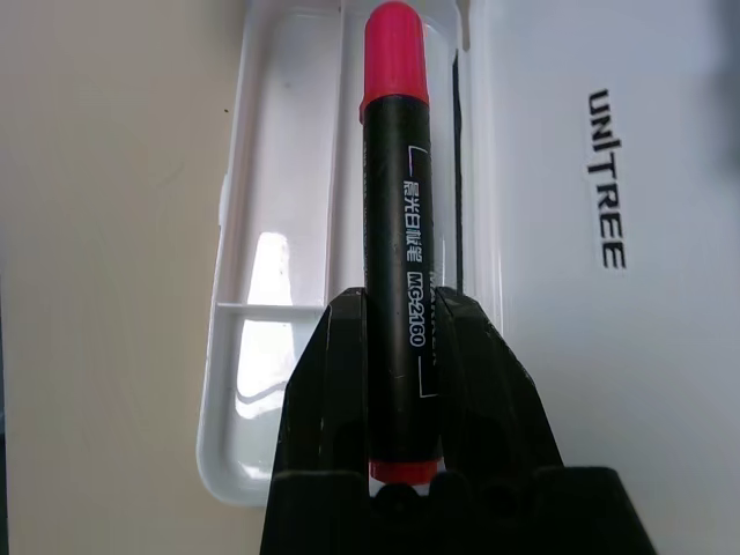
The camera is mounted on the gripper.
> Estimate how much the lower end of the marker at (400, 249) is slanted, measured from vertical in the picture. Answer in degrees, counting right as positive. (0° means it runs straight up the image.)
2
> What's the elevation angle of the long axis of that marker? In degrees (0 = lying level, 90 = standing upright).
3 deg
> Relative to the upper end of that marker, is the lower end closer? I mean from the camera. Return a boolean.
true
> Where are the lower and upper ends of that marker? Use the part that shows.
(408, 485) and (390, 2)
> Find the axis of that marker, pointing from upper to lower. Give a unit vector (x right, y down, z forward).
(0.02, 0.98, -0.18)
